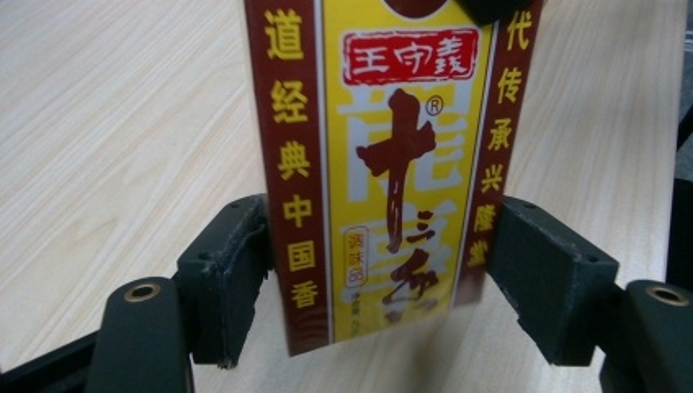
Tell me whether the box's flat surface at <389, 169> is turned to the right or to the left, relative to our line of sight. right
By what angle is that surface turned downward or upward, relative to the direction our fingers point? 9 degrees down
